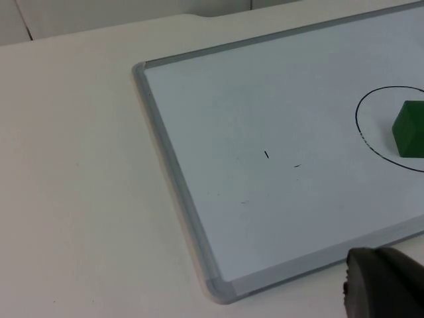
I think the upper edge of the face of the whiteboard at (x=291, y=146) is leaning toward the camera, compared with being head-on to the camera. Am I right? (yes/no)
no
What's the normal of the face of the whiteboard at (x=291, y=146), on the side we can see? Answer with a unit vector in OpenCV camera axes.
(-0.01, -0.65, -0.76)
